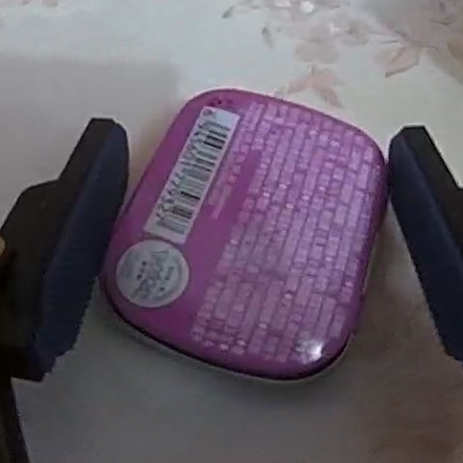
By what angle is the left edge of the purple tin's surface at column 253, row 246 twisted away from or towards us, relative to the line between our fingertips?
Towards by 3°.
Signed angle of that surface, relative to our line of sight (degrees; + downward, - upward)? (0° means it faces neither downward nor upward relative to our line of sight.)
-20
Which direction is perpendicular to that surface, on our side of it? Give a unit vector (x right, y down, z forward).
(0.04, -0.37, -0.93)
